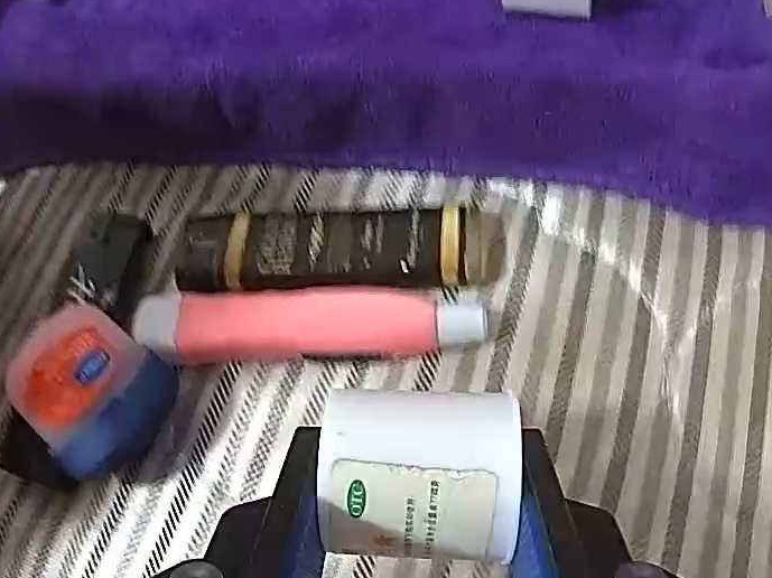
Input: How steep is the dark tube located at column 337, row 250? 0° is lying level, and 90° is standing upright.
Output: 1 degree
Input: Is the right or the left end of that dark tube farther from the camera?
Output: left
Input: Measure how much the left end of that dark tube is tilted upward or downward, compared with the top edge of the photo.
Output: 2 degrees down
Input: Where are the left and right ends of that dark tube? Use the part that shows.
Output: column 172, row 257 and column 502, row 243
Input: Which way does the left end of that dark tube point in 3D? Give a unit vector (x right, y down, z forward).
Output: [-0.98, 0.03, 0.17]
